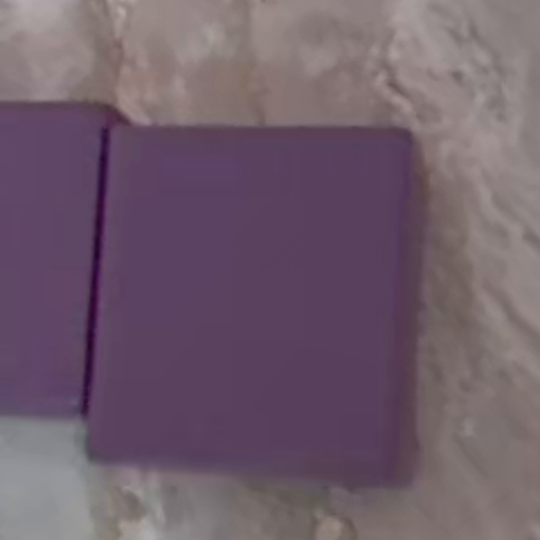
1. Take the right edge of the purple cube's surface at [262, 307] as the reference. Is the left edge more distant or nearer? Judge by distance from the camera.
More distant
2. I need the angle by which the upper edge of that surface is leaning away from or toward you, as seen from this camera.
9 degrees away
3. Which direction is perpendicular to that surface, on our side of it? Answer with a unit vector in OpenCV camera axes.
(-0.20, -0.17, -0.96)
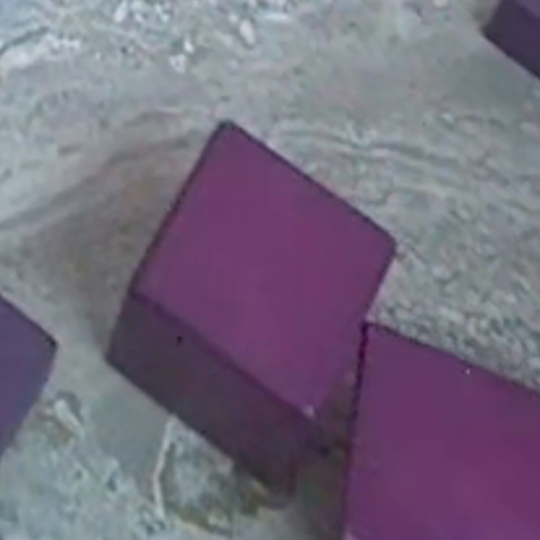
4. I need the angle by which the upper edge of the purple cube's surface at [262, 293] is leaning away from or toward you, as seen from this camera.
20 degrees away
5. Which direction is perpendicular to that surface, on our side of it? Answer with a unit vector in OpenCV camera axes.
(0.21, -0.34, -0.92)
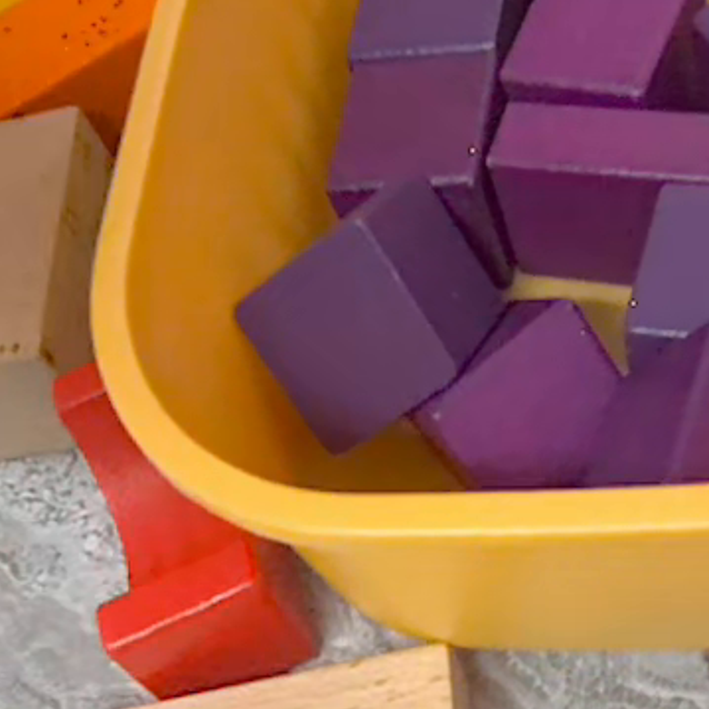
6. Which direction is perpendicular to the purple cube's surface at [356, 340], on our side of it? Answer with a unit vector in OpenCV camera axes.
(-0.35, 0.37, -0.86)
